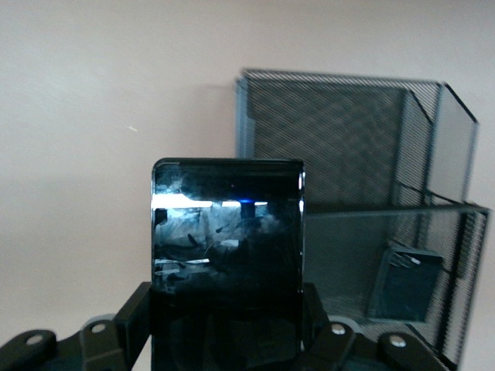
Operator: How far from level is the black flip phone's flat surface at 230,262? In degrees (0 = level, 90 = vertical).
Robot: 14°
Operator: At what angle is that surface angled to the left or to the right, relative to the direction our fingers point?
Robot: 1° right
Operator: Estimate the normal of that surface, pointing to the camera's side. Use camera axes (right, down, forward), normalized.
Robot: (0.02, 0.01, -1.00)
